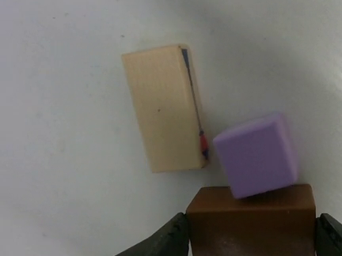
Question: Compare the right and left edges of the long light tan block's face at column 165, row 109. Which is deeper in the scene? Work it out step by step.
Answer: Normal (right, down, forward): x=-0.38, y=0.20, z=-0.90
Result: left

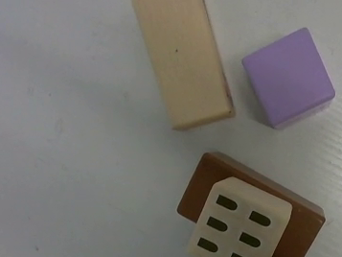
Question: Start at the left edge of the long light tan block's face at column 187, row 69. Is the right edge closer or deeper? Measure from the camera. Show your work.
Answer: Normal (right, down, forward): x=-0.32, y=-0.05, z=-0.95
Result: closer

